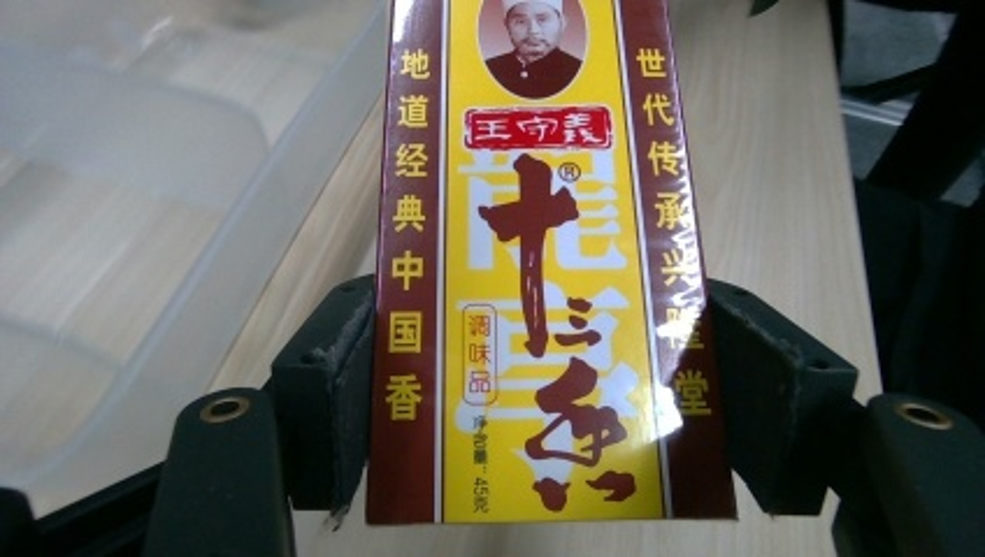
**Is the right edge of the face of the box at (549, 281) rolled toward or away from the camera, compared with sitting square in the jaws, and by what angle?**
1 degree toward the camera.

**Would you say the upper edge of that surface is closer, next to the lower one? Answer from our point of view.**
No.

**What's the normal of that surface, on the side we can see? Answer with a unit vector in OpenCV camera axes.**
(-0.01, -0.27, -0.96)

